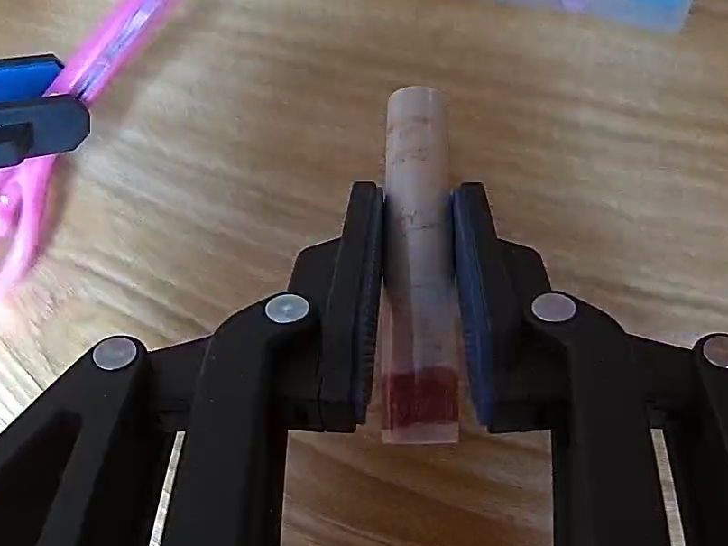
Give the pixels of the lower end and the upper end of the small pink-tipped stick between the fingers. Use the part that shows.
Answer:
x=424, y=443 and x=415, y=87
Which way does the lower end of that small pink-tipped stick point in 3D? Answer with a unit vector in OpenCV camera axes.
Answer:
x=-0.02, y=0.95, z=-0.30
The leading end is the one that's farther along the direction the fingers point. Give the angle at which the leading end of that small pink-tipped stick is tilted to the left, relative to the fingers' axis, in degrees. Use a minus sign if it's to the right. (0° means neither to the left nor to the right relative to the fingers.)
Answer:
1
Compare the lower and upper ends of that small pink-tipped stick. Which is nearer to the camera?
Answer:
Lower.
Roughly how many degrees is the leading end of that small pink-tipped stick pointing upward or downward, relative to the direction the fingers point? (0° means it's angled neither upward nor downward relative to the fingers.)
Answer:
36 degrees up.
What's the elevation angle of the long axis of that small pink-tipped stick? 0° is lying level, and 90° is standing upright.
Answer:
2 degrees.
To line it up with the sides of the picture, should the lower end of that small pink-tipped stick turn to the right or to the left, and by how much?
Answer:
Turn it 1 degree left.
